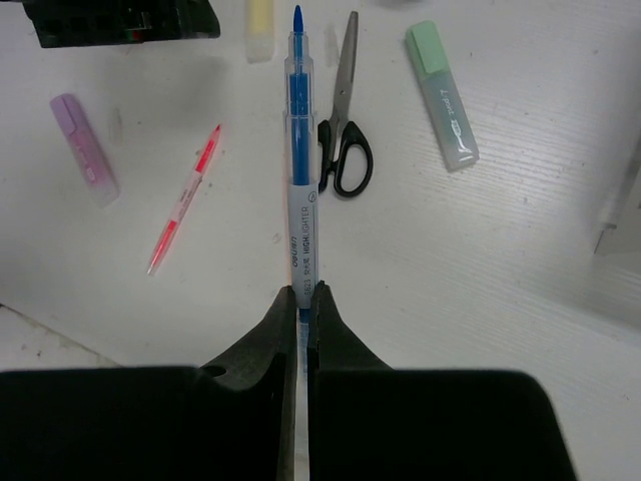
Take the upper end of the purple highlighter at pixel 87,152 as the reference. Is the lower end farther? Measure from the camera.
nope
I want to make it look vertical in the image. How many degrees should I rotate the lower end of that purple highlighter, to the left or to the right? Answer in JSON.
{"turn": "left", "degrees": 25}
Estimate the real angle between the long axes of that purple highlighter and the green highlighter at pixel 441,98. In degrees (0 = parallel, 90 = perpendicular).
14 degrees
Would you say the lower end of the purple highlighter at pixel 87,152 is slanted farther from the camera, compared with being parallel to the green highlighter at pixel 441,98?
nope
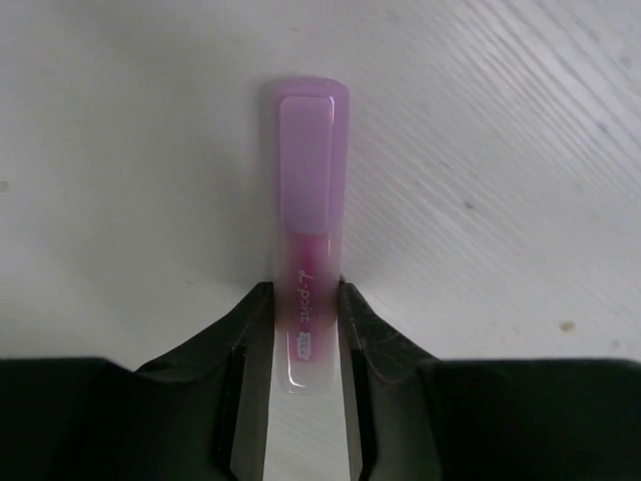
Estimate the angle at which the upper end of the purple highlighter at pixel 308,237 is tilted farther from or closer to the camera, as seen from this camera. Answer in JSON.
{"direction": "closer", "degrees": 27}
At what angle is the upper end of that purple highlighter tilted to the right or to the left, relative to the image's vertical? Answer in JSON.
{"direction": "right", "degrees": 1}
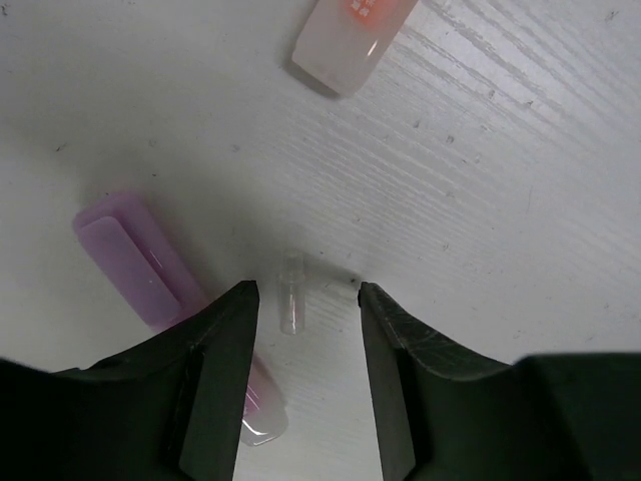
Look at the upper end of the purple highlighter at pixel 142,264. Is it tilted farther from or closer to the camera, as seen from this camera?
closer
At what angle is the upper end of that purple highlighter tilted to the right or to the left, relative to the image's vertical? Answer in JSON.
{"direction": "left", "degrees": 35}
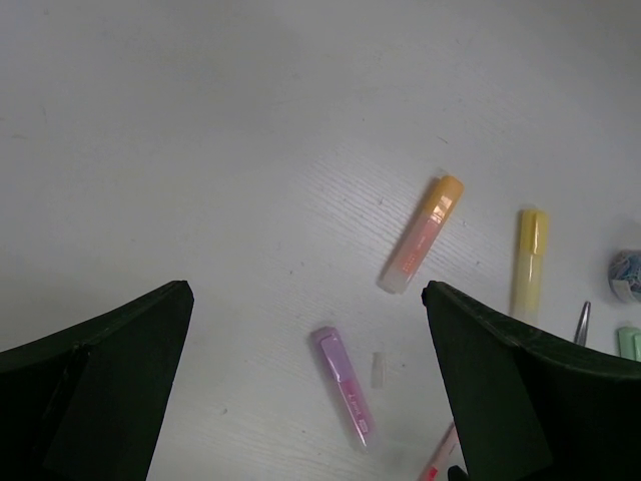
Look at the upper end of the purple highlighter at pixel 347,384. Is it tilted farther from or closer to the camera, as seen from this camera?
closer
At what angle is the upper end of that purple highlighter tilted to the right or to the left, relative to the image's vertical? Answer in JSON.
{"direction": "left", "degrees": 23}
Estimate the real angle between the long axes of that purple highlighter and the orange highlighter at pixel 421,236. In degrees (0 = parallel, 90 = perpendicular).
56 degrees
